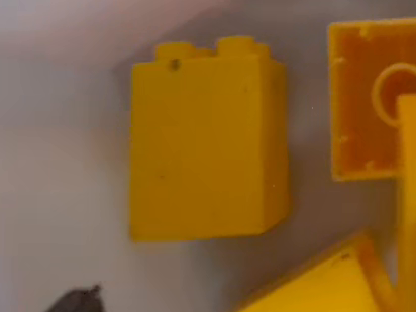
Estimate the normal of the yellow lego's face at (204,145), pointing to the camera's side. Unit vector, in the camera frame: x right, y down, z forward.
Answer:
x=-0.31, y=0.03, z=-0.95
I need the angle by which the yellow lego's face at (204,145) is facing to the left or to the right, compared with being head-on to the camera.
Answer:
19° left
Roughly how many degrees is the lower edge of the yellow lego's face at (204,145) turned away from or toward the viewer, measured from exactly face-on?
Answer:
1° away
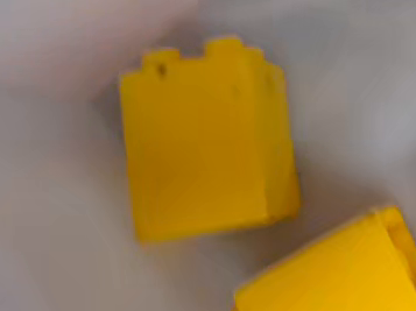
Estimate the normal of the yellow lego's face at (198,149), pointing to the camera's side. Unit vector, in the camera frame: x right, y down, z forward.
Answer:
x=-0.35, y=-0.03, z=-0.94
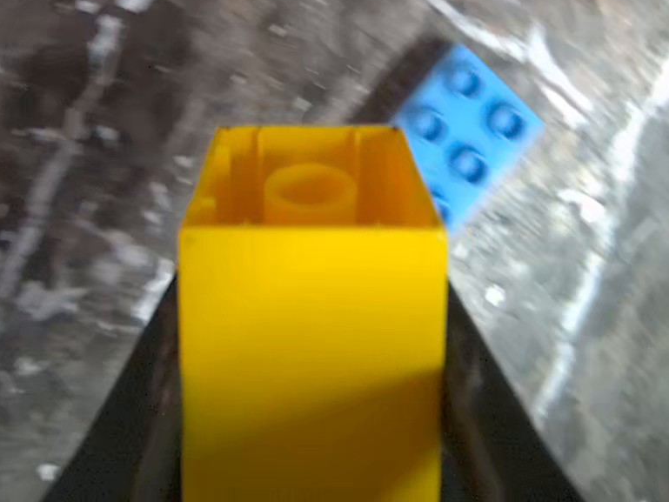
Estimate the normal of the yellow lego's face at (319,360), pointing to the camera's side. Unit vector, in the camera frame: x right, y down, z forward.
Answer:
x=0.06, y=0.50, z=-0.86
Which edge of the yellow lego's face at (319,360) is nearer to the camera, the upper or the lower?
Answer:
upper
